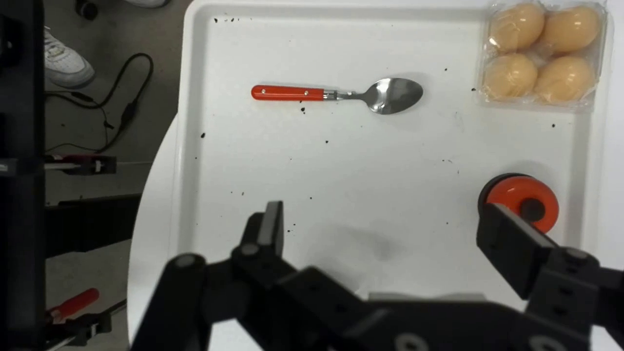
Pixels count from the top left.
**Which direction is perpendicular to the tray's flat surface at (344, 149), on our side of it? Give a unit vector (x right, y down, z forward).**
x=-0.14, y=0.02, z=-0.99

